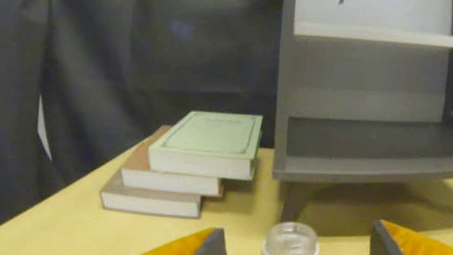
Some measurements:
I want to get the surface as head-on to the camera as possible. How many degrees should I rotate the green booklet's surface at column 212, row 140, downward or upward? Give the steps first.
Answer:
Normal (right, down, forward): [0.02, -0.94, -0.35]
Result: turn it down by 67°
